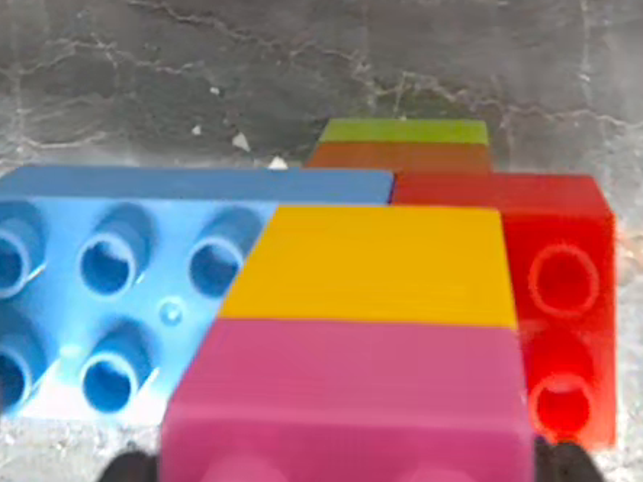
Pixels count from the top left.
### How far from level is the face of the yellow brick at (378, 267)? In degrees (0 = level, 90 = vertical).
89 degrees

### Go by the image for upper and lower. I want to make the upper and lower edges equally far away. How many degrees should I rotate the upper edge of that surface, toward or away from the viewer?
turn it 70 degrees toward the viewer

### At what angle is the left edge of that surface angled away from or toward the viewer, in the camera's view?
0 degrees

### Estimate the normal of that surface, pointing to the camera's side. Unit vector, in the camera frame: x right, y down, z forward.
[-0.01, -0.95, -0.32]

